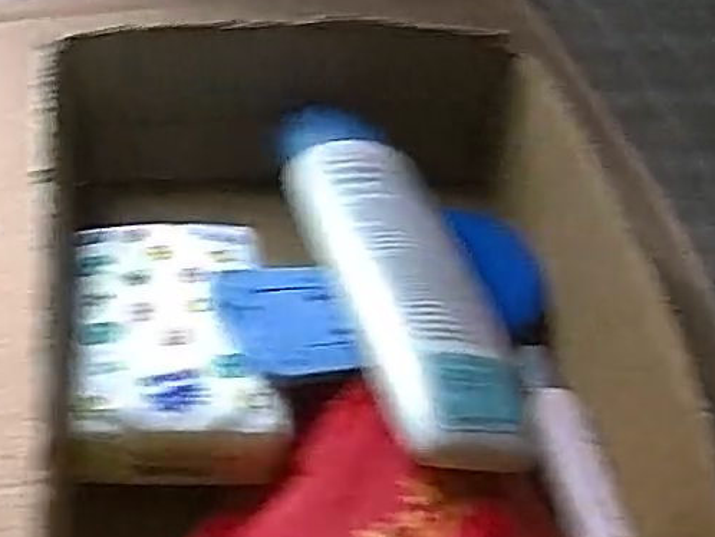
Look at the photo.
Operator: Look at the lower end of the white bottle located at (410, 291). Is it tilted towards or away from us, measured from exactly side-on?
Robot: towards
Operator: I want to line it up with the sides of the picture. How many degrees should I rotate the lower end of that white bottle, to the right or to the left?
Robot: turn it left by 25 deg
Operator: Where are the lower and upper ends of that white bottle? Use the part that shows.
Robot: (490, 488) and (310, 103)
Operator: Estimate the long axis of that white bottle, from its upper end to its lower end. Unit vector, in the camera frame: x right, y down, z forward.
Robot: x=0.30, y=0.63, z=-0.71
